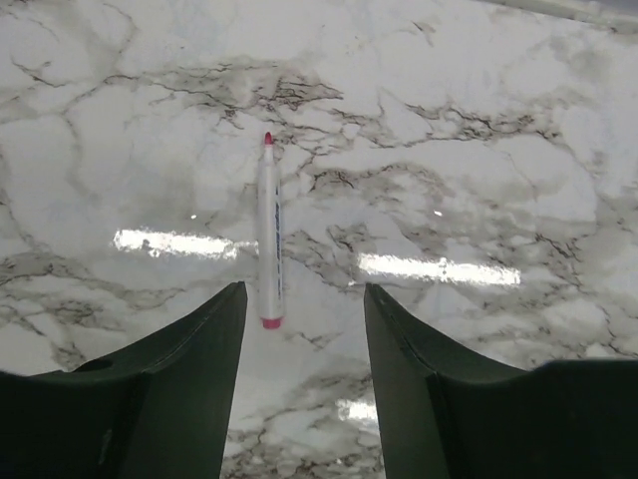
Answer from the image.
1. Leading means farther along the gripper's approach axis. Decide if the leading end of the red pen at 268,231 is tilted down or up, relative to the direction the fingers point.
up
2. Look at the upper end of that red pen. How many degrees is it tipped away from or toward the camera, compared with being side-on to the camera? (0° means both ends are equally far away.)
2° toward
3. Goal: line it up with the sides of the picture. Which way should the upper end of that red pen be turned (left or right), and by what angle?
turn it 2° right
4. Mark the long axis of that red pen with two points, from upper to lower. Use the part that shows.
265,132 and 272,329
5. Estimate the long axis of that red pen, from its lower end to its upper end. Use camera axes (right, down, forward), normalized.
x=-0.03, y=-1.00, z=-0.05
